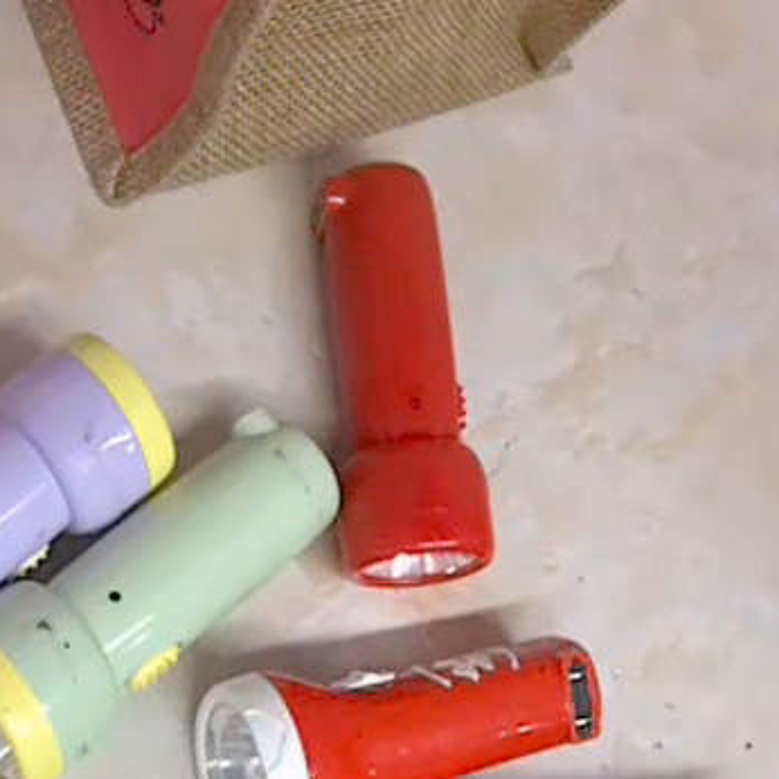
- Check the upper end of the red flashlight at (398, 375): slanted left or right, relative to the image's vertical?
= Left
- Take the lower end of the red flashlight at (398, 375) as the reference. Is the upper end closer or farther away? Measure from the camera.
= Farther away
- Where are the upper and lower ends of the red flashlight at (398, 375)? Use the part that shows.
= (366, 166) and (431, 583)
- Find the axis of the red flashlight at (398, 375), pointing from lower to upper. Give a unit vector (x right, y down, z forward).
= [-0.15, -0.91, 0.38]
